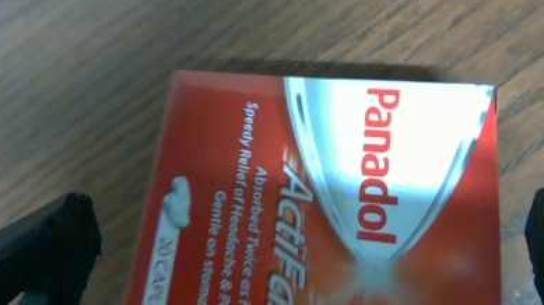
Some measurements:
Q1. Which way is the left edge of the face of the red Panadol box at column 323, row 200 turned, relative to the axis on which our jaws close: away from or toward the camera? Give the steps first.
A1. Normal (right, down, forward): x=-0.23, y=-0.18, z=-0.96
Line between the fingertips: x=1.00, y=0.02, z=-0.06
Result: Away from the camera.

